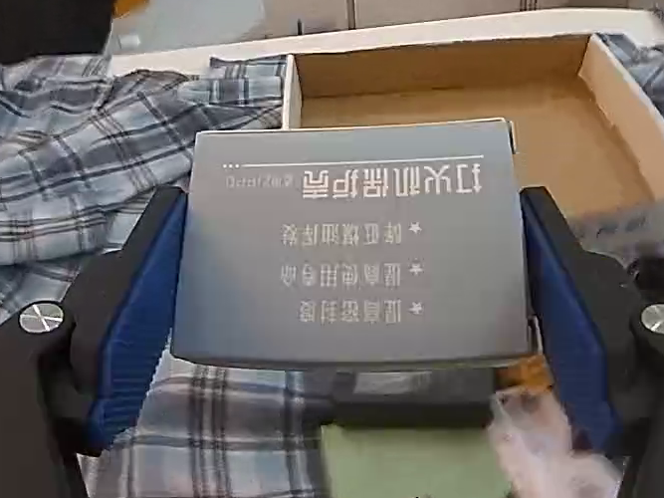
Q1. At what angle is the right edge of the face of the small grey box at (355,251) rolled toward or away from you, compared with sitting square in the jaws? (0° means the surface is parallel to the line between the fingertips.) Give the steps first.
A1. Normal (right, down, forward): (-0.15, -0.24, -0.96)
Line between the fingertips: (1.00, 0.01, -0.02)
Result: 8 degrees toward me

